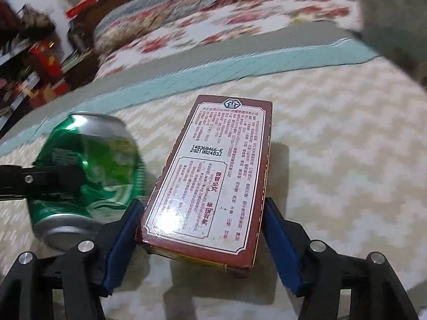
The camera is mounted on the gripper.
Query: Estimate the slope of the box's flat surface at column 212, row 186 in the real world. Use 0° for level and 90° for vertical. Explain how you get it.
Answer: Normal (right, down, forward): x=-0.07, y=-0.63, z=-0.77
Up: x=-0.25, y=-0.67, z=-0.70
Result: 11 deg
